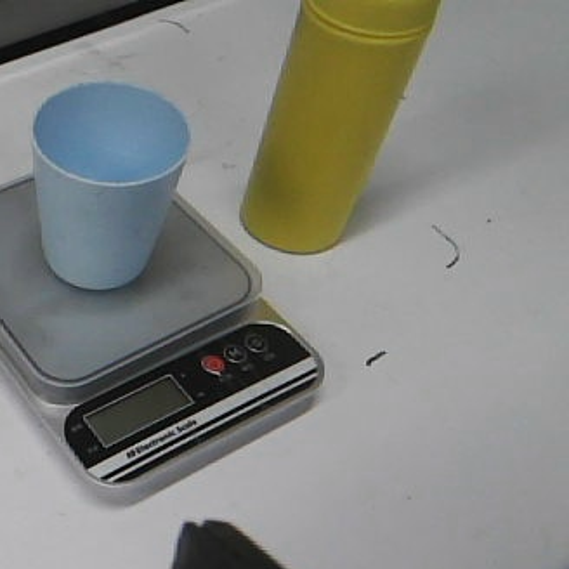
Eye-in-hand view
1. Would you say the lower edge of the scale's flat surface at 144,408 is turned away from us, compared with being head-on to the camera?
Nope
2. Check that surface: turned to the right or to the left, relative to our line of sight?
Right
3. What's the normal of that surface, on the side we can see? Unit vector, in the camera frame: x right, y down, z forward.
(0.31, -0.62, -0.72)
